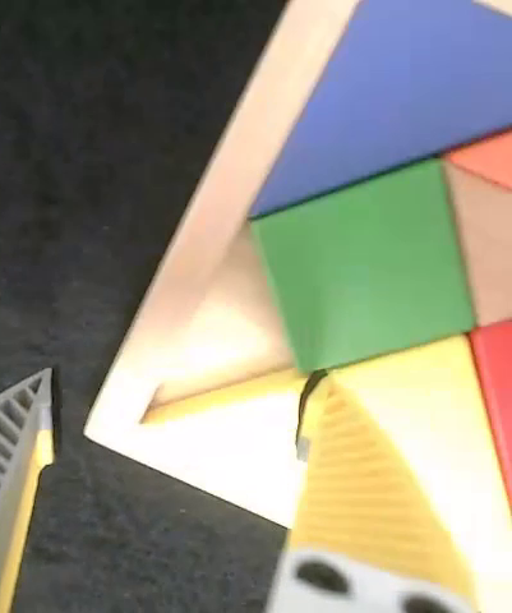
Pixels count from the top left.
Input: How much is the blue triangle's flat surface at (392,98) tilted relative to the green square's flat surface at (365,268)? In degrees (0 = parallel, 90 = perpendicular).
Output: 1°
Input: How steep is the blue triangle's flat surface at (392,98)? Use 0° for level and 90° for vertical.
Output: 1°
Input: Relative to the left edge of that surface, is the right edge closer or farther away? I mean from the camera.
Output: Farther away
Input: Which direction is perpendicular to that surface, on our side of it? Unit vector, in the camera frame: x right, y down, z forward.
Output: x=0.12, y=0.32, z=-0.94
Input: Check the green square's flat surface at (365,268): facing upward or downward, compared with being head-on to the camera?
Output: Down
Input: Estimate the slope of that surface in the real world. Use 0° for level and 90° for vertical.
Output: 1°
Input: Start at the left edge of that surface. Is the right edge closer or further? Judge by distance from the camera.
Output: Further
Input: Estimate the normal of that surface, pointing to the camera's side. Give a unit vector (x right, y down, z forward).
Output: x=0.11, y=0.31, z=-0.94
